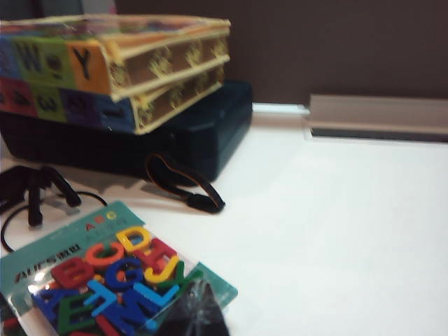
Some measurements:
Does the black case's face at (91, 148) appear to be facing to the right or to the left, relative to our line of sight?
left
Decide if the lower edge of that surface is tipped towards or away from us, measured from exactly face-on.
away
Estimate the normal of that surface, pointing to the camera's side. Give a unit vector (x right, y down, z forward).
[-0.31, 0.51, -0.80]
